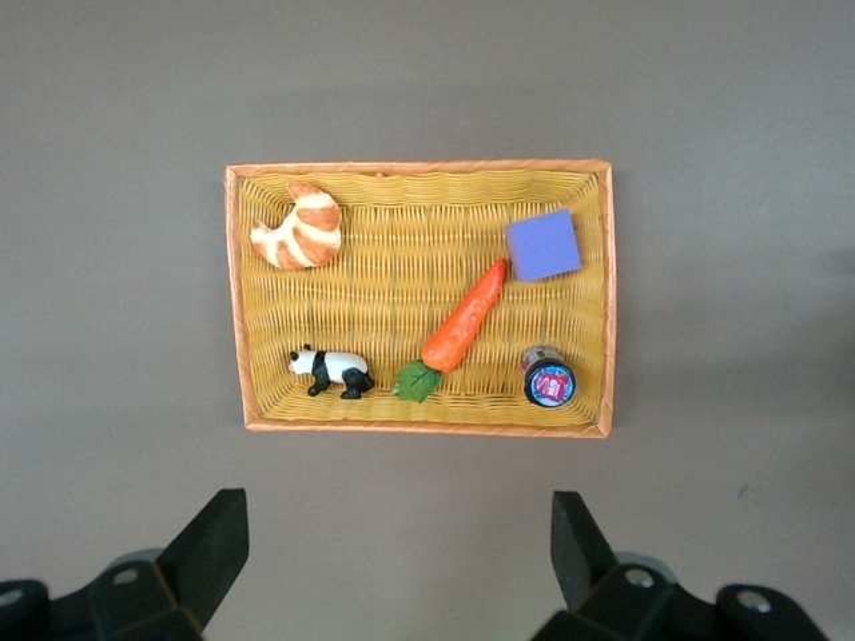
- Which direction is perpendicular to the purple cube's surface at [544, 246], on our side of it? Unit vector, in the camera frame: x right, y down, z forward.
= (-0.09, 0.11, -0.99)
